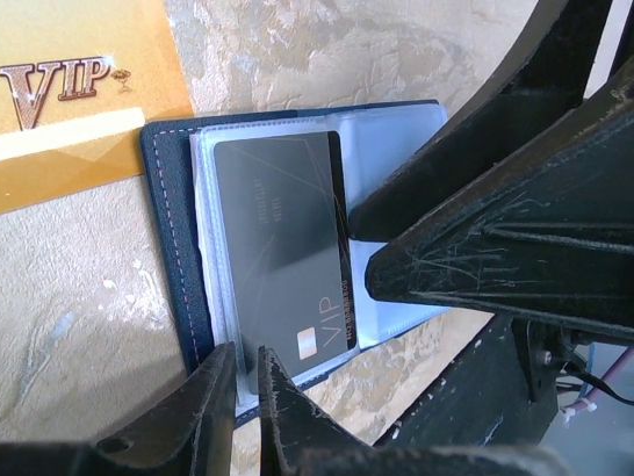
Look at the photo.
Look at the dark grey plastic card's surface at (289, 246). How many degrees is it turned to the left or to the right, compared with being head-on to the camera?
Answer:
right by 39 degrees
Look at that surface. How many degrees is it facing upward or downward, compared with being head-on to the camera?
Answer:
down by 4 degrees
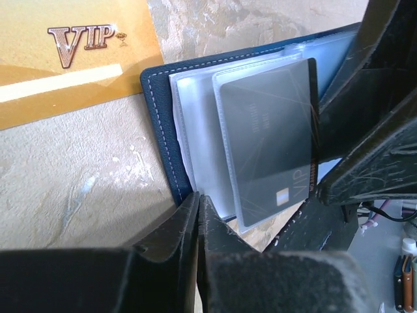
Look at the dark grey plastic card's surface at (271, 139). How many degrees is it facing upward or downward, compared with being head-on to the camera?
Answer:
down by 22 degrees
